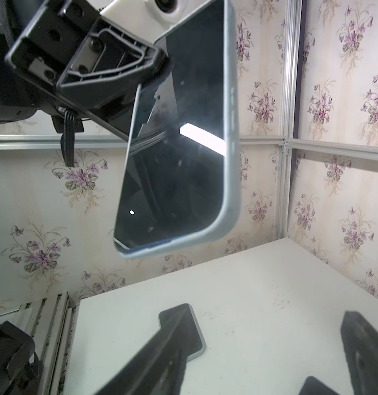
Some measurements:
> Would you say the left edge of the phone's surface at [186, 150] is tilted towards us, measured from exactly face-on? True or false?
False.
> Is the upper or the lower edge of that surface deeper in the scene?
The upper edge.
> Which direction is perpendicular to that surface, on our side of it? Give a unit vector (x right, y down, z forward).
(-0.71, -0.31, -0.64)
